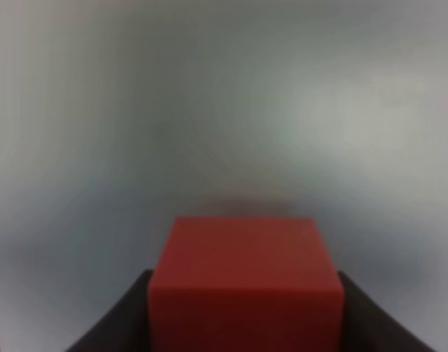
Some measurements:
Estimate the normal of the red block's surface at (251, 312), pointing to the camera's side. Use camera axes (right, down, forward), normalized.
(-0.01, 0.21, -0.98)
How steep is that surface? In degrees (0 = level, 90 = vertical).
6 degrees
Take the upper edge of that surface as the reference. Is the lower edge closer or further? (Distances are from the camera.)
further
